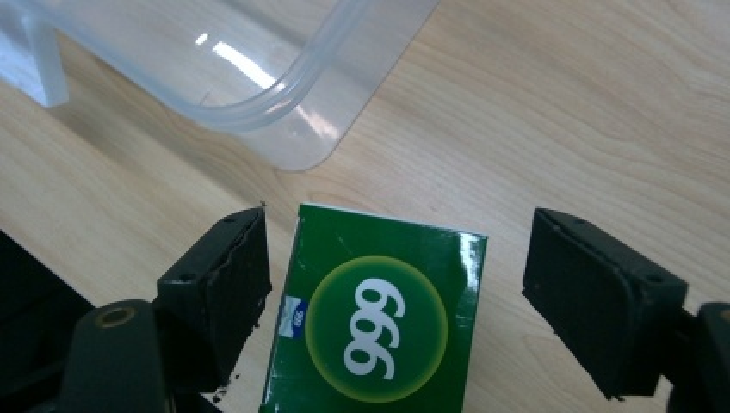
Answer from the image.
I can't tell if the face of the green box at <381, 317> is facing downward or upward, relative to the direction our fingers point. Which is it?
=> upward
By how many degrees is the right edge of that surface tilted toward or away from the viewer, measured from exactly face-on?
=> 2 degrees toward the viewer
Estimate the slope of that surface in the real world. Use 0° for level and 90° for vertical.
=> 1 degree
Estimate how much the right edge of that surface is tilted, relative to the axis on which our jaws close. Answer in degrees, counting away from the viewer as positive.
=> -5
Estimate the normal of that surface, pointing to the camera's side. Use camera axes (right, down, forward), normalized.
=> (-0.07, -0.15, -0.99)
